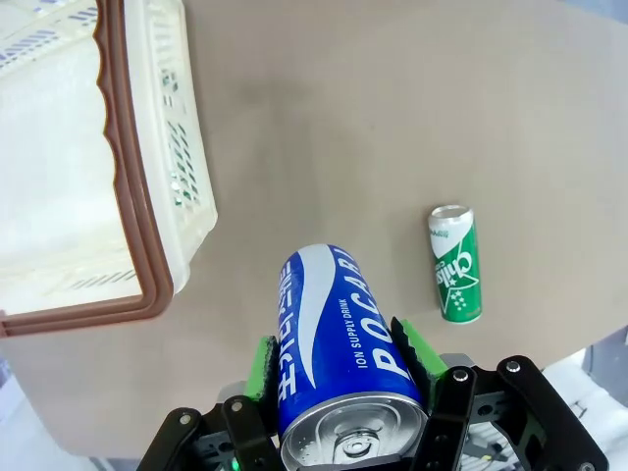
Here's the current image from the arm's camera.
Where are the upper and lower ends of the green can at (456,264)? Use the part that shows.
(448,204) and (462,323)

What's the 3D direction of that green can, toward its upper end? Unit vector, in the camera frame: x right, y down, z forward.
(-0.25, -0.93, -0.26)

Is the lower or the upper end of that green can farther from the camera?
The lower end

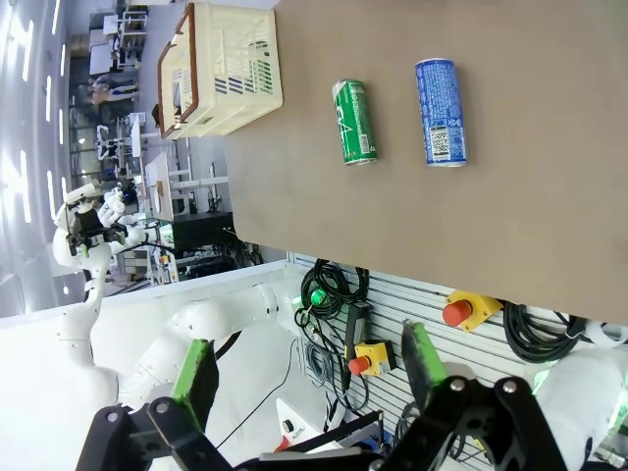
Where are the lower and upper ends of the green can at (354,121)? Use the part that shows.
(360,164) and (347,79)

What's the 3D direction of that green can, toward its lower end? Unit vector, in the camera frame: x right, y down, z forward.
(0.14, 0.99, 0.10)

